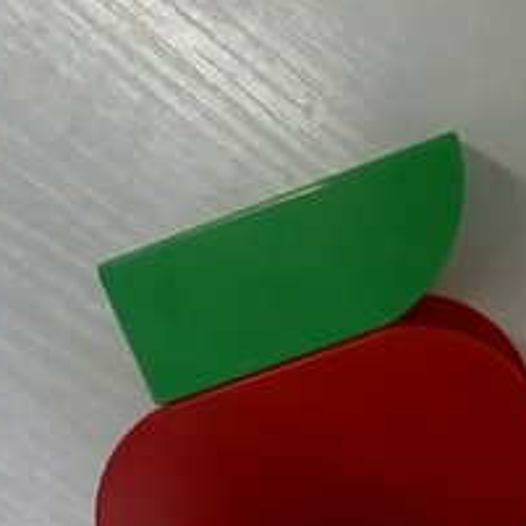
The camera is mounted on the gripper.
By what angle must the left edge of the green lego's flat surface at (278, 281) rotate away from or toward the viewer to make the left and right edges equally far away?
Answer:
turn it 6° toward the viewer
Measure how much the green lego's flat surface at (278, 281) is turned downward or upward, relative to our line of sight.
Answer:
2° down
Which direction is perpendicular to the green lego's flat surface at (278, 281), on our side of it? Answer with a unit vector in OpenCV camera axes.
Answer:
[-0.13, 0.01, -0.99]
